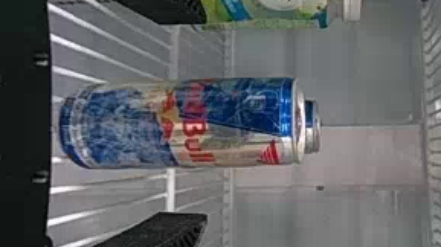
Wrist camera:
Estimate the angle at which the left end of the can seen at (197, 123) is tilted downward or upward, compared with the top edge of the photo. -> Down by 4 degrees
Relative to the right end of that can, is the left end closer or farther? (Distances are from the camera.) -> Farther
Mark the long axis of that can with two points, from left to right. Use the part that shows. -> (59, 134) and (305, 115)
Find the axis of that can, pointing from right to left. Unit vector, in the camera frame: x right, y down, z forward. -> (-0.93, 0.07, 0.35)
